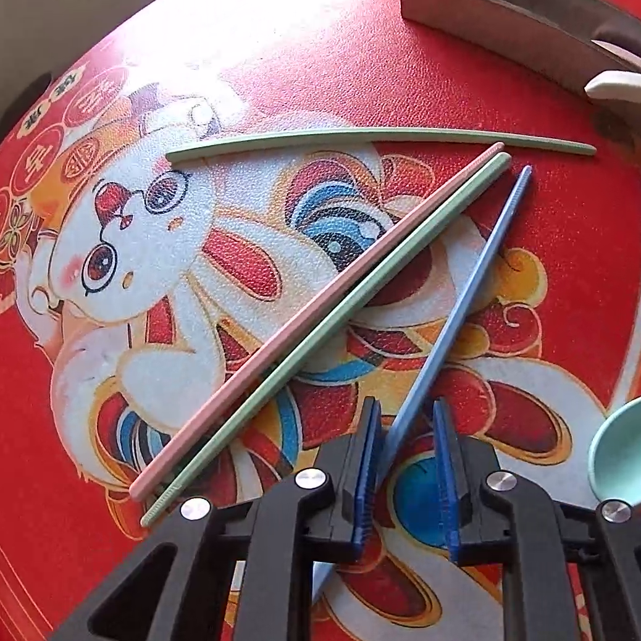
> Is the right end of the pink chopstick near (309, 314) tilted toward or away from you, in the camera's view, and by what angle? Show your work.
Ends: right (503, 143); left (132, 498)
Axis, left to right (right, down, forward): (0.72, -0.69, 0.07)
Result: Away from me by 5 deg.
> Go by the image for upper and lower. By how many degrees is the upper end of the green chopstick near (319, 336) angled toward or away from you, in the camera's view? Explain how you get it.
Ends: upper (509, 155); lower (142, 525)
Axis, lower to upper (right, down, forward): (0.71, -0.70, 0.04)
Result: Away from me by 1 deg.
